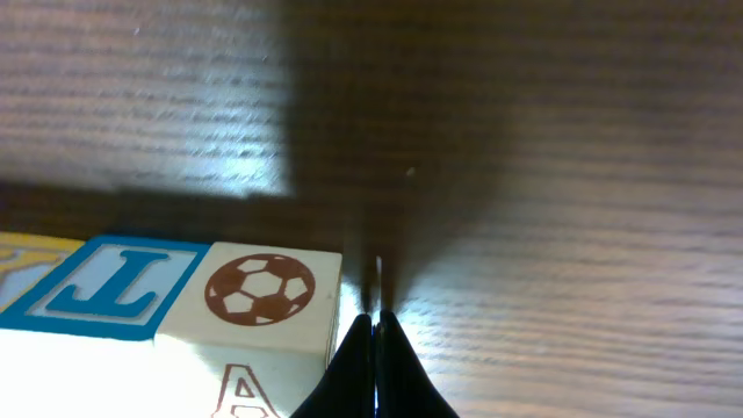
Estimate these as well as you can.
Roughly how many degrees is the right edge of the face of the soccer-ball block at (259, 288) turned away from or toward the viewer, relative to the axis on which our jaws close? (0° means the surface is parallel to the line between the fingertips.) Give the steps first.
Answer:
Normal (right, down, forward): (0.08, -0.81, -0.58)
Line between the fingertips: (1.00, 0.01, 0.00)
Result: 4° away from the viewer
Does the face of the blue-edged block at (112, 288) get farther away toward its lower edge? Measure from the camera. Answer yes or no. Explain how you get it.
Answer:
Normal (right, down, forward): (0.07, -0.81, -0.58)
Result: No
